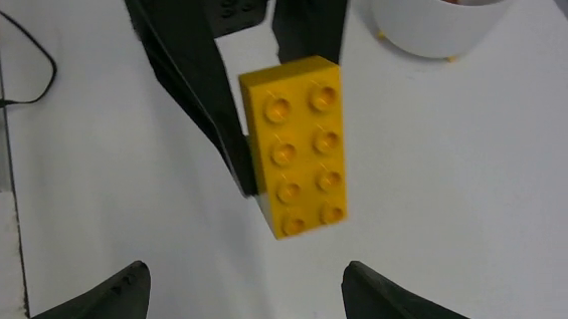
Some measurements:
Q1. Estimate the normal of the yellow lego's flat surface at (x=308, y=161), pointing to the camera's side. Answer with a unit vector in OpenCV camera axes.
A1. (0.23, 0.39, -0.89)

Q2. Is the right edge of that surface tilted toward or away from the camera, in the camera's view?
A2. away from the camera

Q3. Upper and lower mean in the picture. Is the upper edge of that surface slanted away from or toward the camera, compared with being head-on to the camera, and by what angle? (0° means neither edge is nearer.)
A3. toward the camera by 24 deg

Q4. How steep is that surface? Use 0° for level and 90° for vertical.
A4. 50 deg

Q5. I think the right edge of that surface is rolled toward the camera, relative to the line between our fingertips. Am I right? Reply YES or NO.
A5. NO

